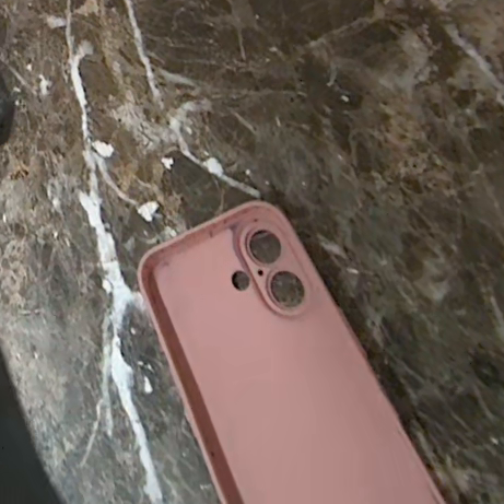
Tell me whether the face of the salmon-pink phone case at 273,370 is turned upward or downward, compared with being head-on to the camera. upward
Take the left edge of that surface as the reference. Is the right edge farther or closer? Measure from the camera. closer
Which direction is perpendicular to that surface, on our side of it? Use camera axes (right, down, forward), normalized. [-0.20, -0.30, -0.93]
